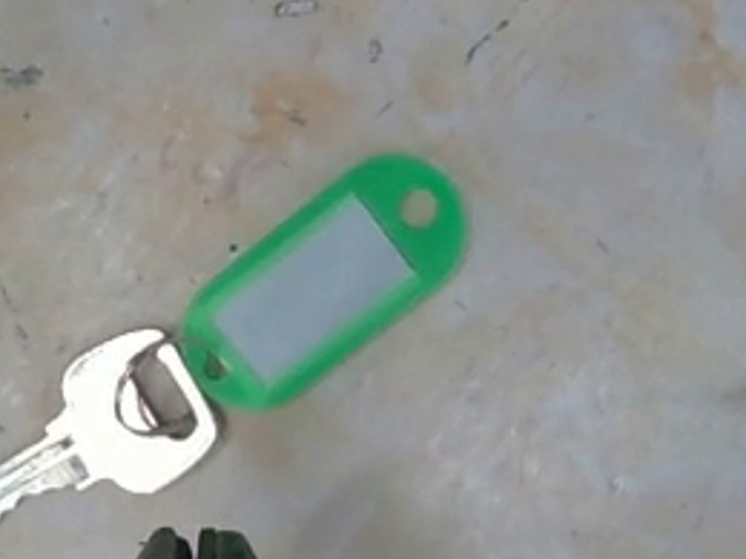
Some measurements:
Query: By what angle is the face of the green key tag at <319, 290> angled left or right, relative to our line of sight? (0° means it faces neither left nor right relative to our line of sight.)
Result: 0°
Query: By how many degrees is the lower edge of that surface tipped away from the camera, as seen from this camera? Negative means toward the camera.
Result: 7
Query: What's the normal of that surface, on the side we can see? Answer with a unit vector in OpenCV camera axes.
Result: [0.05, 0.11, -0.99]
